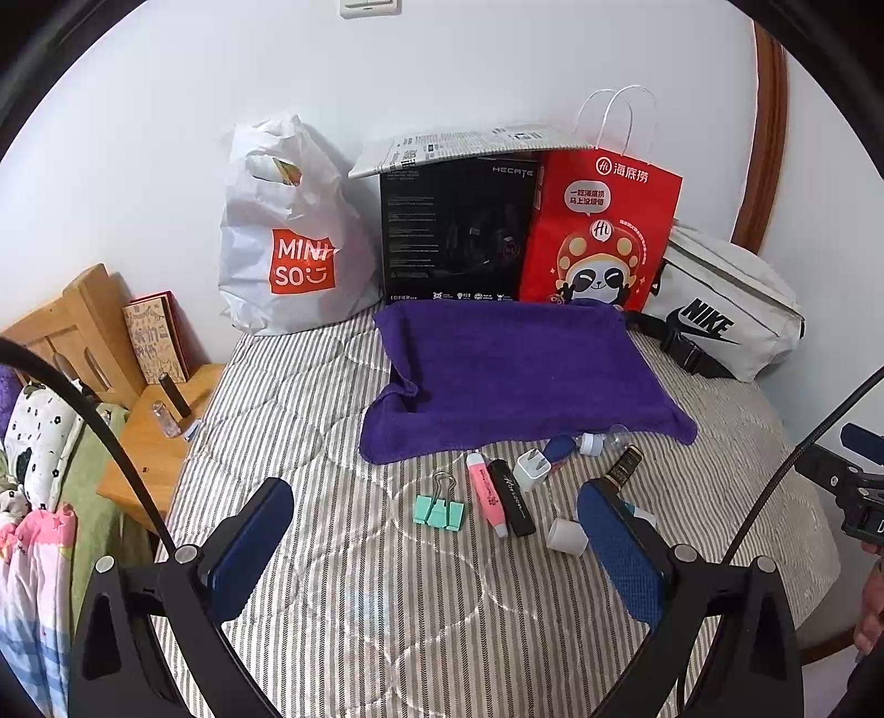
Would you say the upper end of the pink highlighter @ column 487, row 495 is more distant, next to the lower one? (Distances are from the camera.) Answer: yes
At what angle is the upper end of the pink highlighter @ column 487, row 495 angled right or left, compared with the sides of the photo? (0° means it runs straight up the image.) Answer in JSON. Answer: {"direction": "left", "degrees": 22}
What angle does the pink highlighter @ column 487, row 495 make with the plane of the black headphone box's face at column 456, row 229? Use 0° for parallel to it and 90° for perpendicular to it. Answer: 77°
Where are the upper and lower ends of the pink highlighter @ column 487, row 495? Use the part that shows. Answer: column 470, row 453 and column 504, row 537
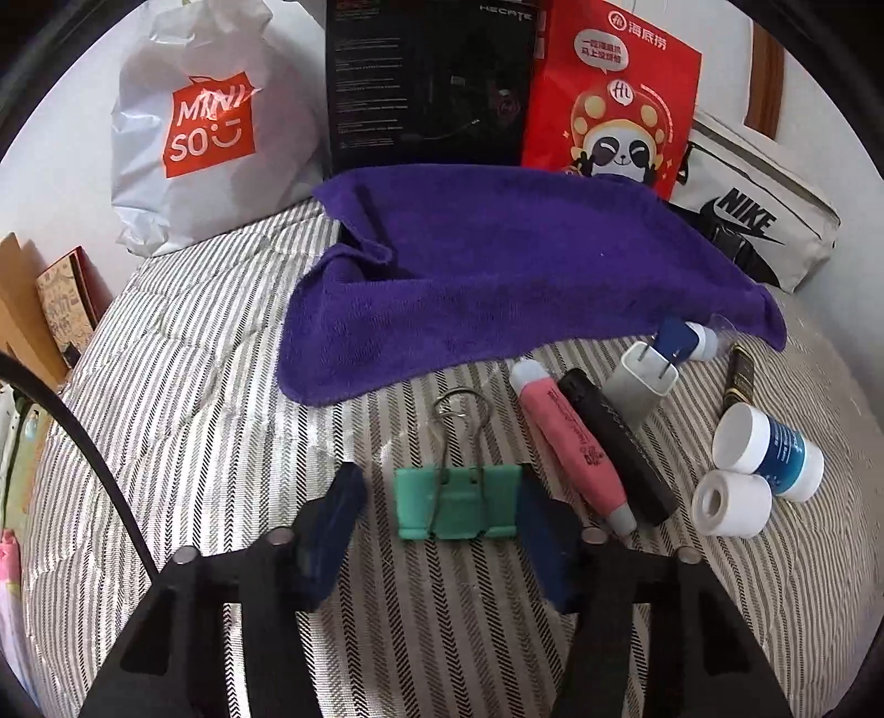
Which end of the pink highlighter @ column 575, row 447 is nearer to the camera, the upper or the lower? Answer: lower
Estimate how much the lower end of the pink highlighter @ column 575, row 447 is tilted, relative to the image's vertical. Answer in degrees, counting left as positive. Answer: -34
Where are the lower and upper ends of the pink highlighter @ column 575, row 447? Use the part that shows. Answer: column 629, row 533 and column 515, row 363
